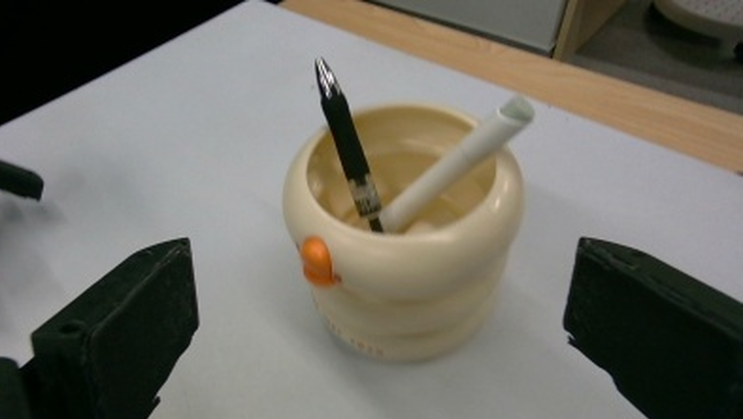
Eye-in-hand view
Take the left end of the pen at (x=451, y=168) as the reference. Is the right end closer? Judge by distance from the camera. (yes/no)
yes
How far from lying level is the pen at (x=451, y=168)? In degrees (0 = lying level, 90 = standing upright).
46 degrees
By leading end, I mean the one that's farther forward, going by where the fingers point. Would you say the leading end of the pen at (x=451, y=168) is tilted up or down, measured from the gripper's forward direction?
down
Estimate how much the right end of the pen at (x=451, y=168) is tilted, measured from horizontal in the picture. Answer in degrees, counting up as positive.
39
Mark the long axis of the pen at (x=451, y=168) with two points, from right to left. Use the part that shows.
(x=530, y=104) and (x=381, y=224)
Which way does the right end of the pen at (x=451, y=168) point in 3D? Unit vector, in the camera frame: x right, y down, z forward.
[0.65, -0.55, -0.53]
